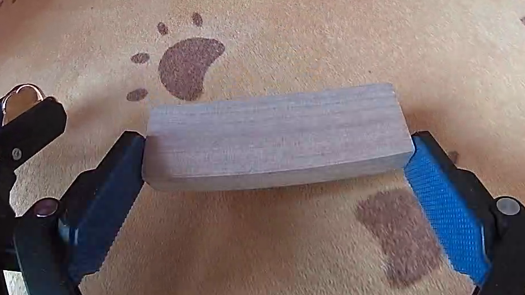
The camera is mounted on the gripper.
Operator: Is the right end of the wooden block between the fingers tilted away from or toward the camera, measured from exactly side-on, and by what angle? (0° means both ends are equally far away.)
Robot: toward by 1 degree
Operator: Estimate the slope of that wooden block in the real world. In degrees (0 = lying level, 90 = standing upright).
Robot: 4 degrees
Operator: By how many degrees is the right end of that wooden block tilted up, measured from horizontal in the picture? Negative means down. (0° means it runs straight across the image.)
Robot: 6
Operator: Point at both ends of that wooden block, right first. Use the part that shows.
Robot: (409, 122) and (141, 151)
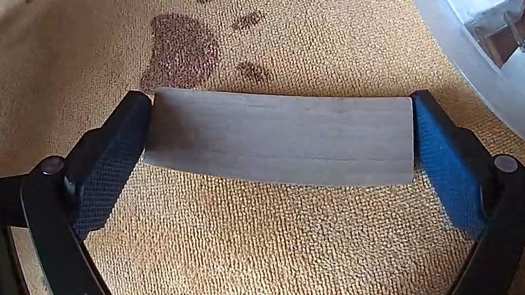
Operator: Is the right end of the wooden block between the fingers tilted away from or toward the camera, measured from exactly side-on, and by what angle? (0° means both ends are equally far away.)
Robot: toward by 6 degrees
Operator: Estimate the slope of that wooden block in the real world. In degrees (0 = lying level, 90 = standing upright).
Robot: 4 degrees
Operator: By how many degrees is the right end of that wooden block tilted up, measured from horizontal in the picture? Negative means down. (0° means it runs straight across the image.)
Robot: -3
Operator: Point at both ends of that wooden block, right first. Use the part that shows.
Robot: (413, 139) and (146, 125)
